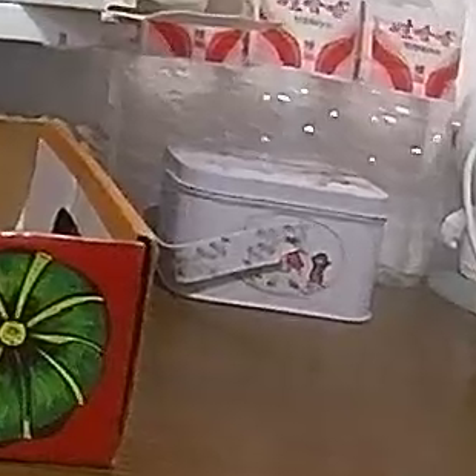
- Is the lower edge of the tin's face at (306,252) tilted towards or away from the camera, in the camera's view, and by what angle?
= 11° away from the camera
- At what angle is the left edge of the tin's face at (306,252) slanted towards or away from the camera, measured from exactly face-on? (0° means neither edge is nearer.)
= 17° towards the camera
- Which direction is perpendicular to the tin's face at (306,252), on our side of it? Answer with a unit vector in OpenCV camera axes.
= x=0.24, y=0.17, z=-0.96
